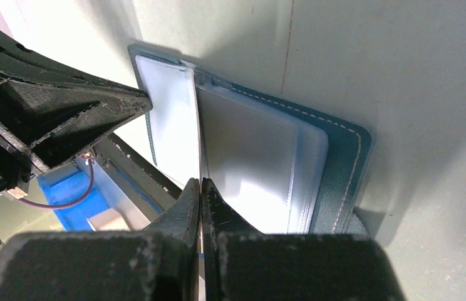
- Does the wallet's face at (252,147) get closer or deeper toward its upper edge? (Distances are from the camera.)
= Closer.
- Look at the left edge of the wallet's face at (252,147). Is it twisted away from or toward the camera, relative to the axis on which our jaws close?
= Away.
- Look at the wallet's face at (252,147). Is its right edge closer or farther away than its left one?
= Closer.
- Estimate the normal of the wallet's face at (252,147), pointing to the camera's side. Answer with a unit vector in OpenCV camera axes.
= x=-0.69, y=0.44, z=-0.57
